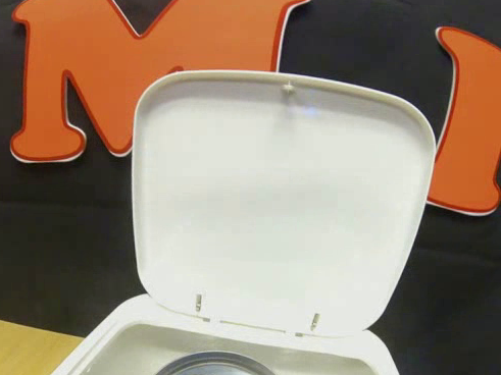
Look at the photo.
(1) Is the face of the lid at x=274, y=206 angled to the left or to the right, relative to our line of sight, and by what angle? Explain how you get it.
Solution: Normal (right, down, forward): [-0.11, 0.19, -0.98]
Result: left by 2 degrees
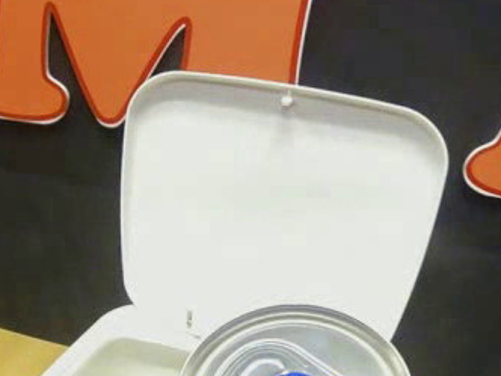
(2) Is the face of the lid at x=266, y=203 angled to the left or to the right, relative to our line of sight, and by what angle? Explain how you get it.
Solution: Normal (right, down, forward): [-0.20, 0.32, -0.93]
Result: left by 10 degrees
